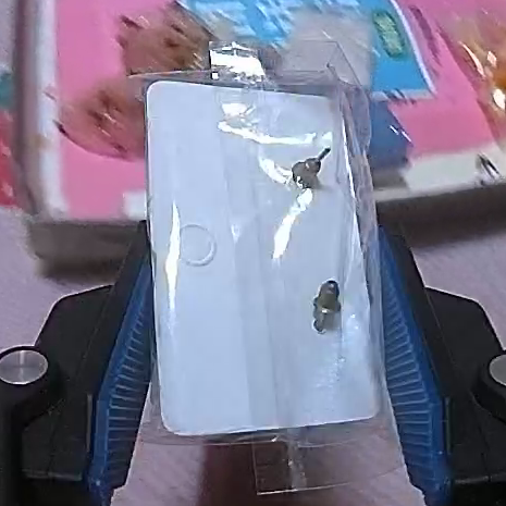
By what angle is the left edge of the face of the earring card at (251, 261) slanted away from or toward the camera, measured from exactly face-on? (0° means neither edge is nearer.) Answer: 7 degrees toward
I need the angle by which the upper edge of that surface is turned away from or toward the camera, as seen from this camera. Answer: 18 degrees away
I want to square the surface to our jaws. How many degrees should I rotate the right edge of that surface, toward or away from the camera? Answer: Turn it 7 degrees toward the camera
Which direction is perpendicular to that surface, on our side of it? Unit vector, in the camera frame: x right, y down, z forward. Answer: x=0.12, y=-0.32, z=-0.94
